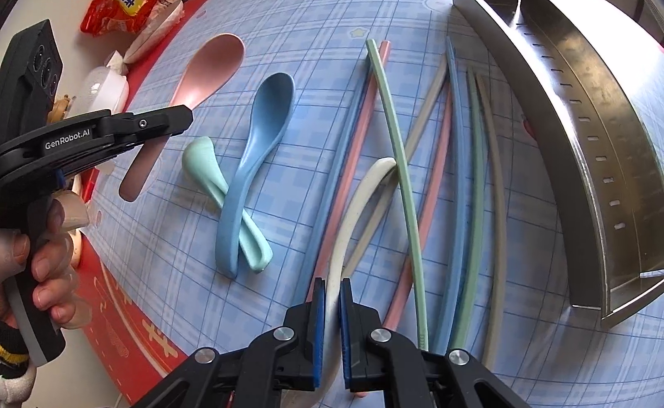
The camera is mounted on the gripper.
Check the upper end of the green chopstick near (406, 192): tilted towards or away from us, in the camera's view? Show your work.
Ends: upper (369, 39); lower (423, 350)
Axis, lower to upper (right, down, forward): x=-0.09, y=-0.96, z=0.27
Result: Away from us

